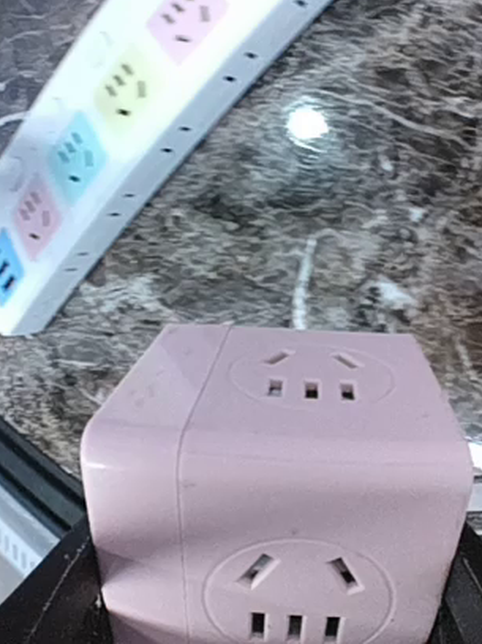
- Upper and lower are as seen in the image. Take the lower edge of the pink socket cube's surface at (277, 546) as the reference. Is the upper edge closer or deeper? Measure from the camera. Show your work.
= Normal (right, down, forward): x=-0.14, y=0.26, z=-0.96
Result: Closer
